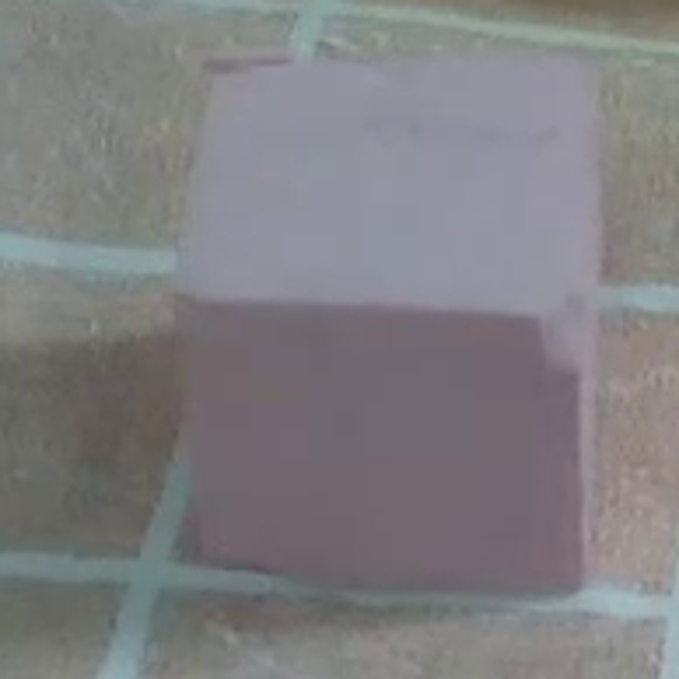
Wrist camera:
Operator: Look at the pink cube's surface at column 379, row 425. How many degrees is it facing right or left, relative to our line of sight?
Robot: left by 12 degrees
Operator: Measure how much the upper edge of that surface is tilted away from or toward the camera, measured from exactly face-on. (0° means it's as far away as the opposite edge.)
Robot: toward by 46 degrees
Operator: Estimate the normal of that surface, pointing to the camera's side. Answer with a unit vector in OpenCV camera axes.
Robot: (-0.16, 0.69, -0.71)
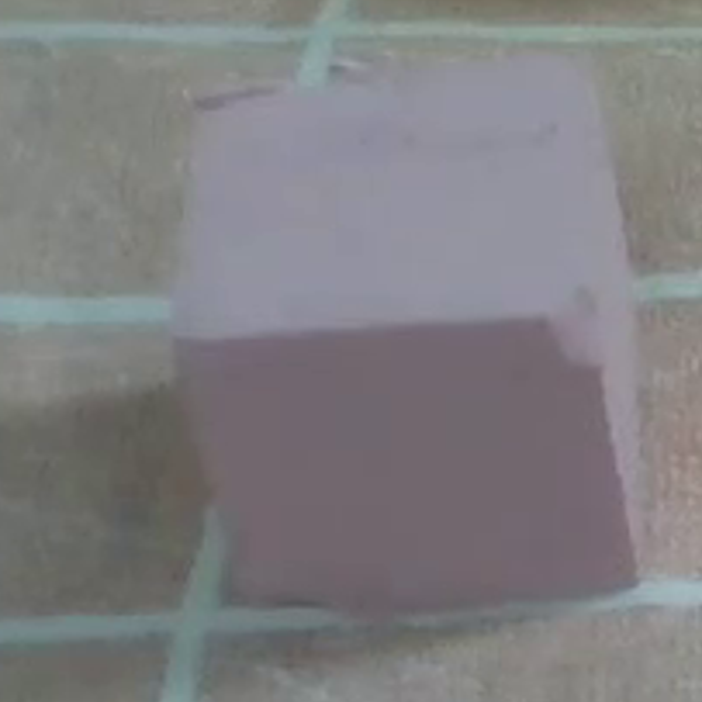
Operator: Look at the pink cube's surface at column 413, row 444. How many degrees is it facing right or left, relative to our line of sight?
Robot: left by 9 degrees
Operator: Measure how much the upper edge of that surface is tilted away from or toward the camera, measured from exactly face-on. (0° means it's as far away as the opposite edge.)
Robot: toward by 46 degrees
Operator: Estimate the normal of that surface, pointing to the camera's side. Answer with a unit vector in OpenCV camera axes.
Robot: (-0.12, 0.69, -0.71)
